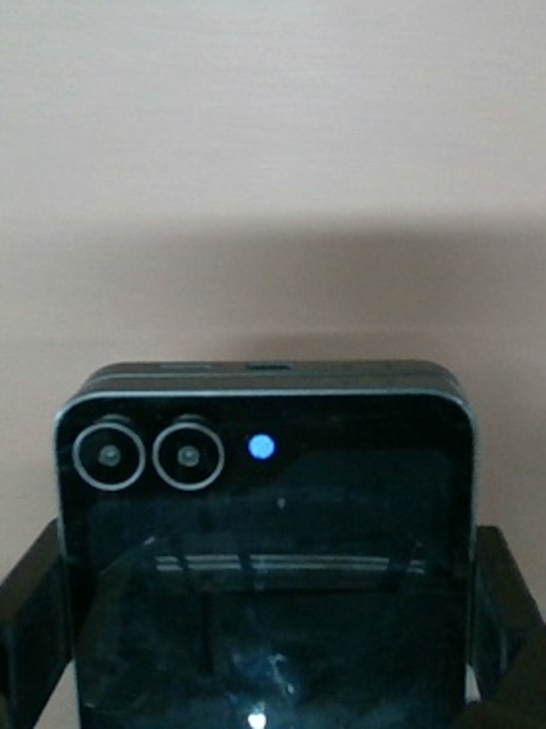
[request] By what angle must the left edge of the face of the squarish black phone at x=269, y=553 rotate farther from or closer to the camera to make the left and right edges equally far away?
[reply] turn it closer to the camera by 3 degrees
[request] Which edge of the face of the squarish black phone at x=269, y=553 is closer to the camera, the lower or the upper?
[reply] the upper edge
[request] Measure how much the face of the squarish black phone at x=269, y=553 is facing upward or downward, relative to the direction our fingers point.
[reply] downward by 1 degree
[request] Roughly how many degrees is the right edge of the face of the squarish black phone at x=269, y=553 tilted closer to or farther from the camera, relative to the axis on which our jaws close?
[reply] farther from the camera by 1 degree
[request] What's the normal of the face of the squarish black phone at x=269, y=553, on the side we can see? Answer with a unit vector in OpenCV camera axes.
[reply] x=-0.04, y=0.24, z=-0.97
